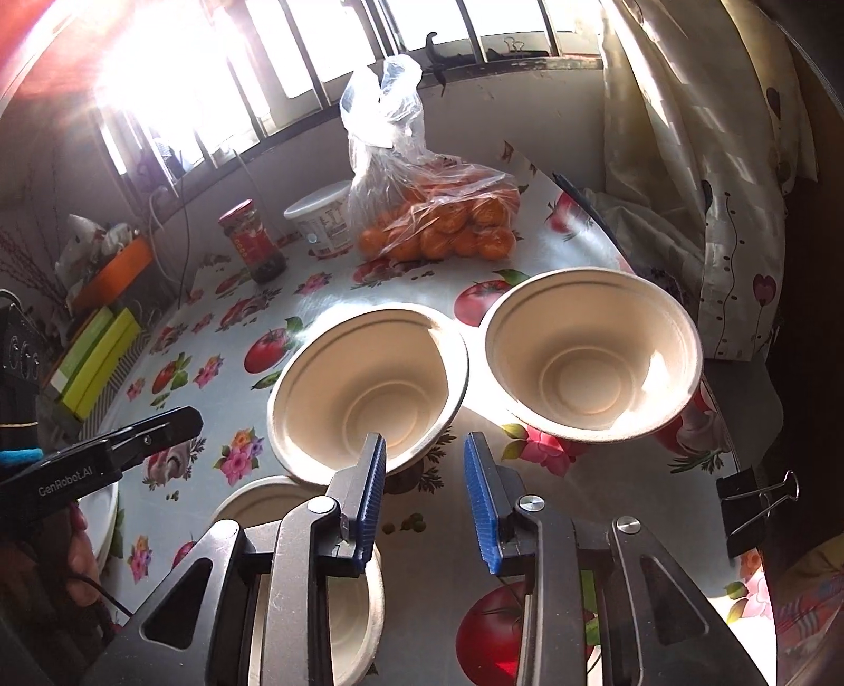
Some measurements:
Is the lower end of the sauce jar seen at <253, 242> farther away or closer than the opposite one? Farther away.
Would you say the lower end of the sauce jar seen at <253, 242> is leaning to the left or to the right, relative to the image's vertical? To the right.
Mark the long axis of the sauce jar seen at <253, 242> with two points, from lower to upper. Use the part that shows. <274, 277> and <232, 208>
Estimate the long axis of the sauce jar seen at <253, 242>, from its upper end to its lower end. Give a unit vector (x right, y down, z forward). x=0.28, y=0.69, z=0.67
